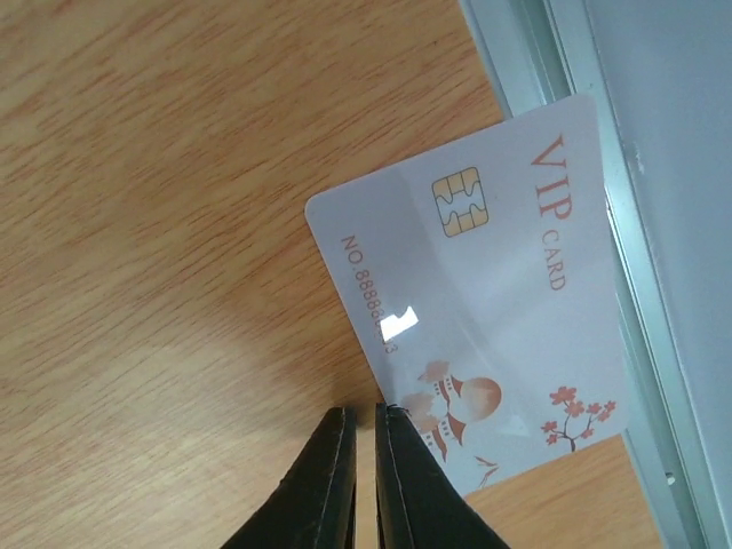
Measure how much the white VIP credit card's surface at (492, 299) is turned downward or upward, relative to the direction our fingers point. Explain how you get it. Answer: Normal (right, down, forward): x=0.16, y=0.42, z=-0.90
Fingers: x=0.00, y=-0.44, z=0.90
Result: Upward by 1°
